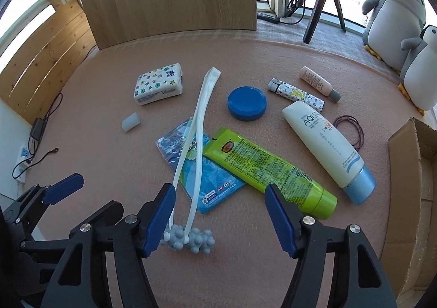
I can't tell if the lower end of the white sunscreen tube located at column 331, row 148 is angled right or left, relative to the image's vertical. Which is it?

right

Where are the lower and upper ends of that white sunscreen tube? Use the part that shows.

column 367, row 199 and column 288, row 102

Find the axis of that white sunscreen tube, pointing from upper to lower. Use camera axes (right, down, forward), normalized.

[0.47, 0.76, -0.44]

